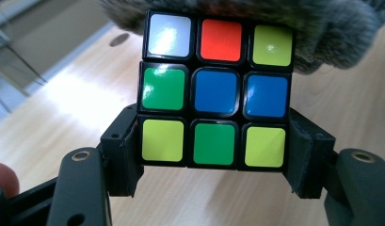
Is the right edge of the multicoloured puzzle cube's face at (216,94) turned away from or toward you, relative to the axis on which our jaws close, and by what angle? 0 degrees.
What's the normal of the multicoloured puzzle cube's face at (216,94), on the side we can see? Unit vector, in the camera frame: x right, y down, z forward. (0.03, 0.09, -1.00)
